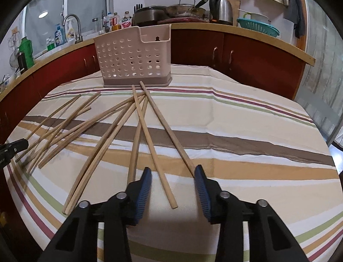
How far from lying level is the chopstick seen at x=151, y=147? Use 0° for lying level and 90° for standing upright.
1 degree

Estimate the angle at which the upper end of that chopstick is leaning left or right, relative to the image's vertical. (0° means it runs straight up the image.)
left by 19 degrees

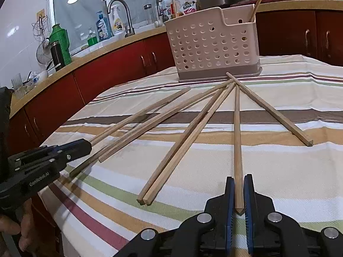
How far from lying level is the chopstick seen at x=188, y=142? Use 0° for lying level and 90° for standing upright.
0 degrees

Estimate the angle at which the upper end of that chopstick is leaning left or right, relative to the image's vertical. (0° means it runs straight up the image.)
right by 36 degrees

